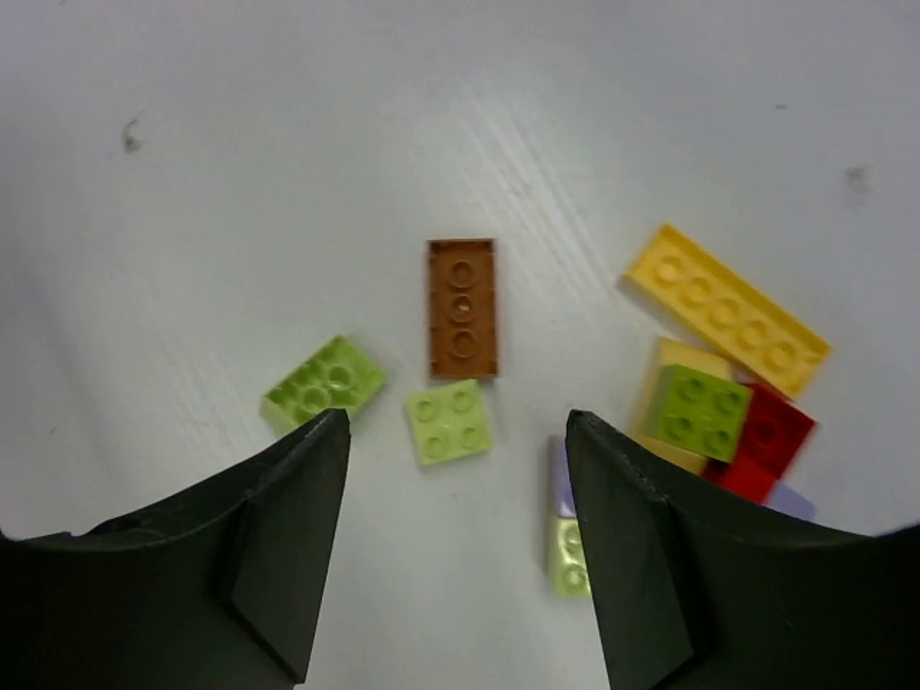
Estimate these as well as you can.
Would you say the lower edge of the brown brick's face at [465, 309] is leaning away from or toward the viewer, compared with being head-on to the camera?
Toward the viewer
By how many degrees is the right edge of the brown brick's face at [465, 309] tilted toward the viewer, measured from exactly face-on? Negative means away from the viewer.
1
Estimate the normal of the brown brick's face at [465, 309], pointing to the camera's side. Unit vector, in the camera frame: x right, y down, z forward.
[-0.03, -0.11, -0.99]
